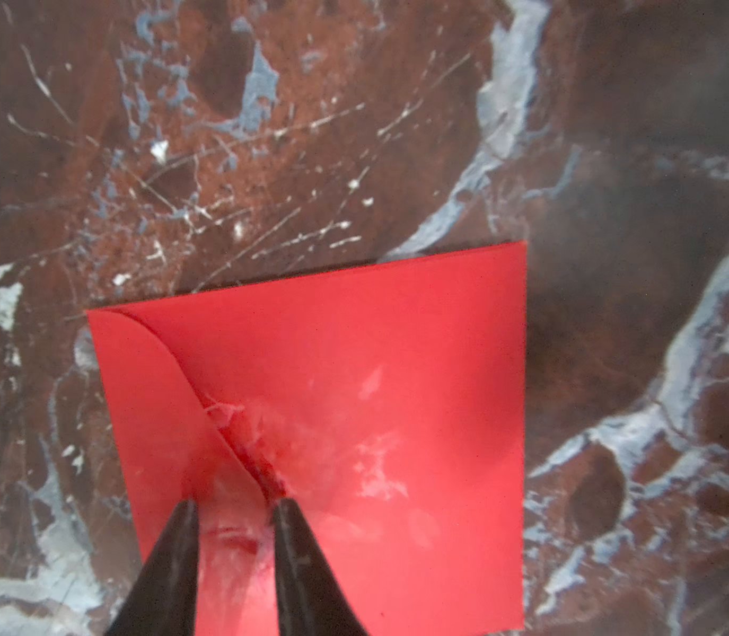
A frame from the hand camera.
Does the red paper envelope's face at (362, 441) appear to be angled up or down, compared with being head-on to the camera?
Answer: Down
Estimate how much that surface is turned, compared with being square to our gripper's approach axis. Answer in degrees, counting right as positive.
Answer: 3
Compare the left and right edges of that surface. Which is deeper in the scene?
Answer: Right
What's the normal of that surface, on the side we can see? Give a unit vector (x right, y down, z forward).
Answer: (0.38, 0.17, -0.91)
